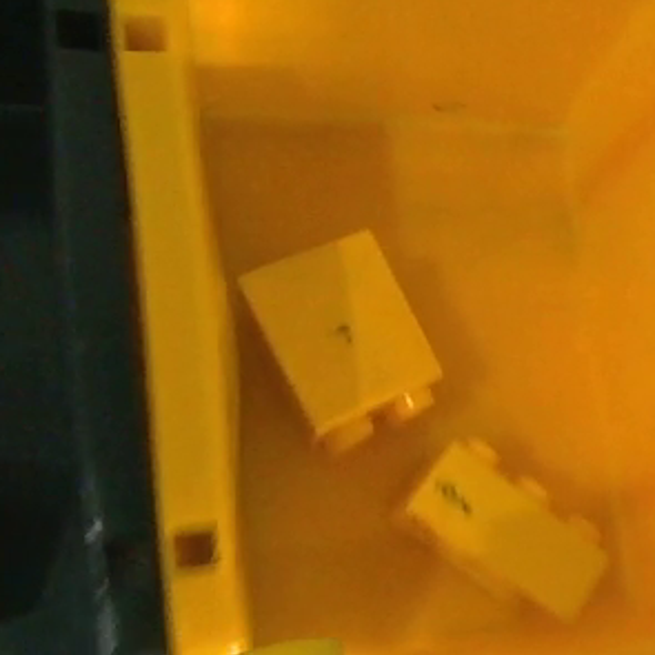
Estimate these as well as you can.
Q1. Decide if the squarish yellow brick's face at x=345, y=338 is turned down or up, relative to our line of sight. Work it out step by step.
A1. Normal (right, down, forward): [0.07, -0.25, -0.97]
Result: up

